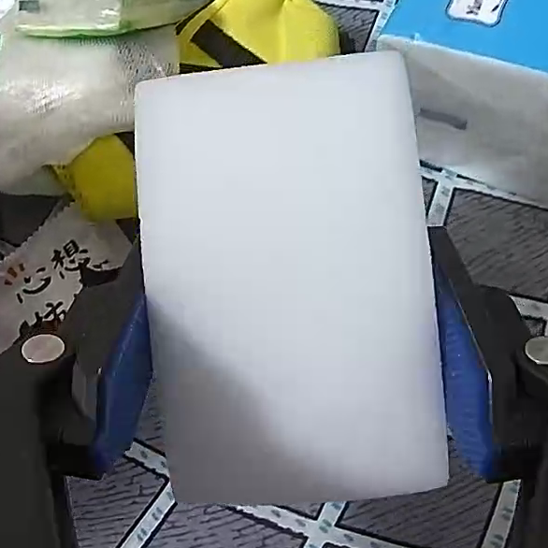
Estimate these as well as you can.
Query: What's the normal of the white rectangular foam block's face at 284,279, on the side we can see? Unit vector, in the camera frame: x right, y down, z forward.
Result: [-0.12, -0.01, -0.99]
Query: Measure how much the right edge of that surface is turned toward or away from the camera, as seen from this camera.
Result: 6° toward
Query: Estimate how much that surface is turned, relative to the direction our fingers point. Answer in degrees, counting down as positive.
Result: -33
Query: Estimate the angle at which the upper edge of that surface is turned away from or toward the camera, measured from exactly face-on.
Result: 0°
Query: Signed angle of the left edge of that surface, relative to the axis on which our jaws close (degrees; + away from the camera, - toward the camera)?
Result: 5
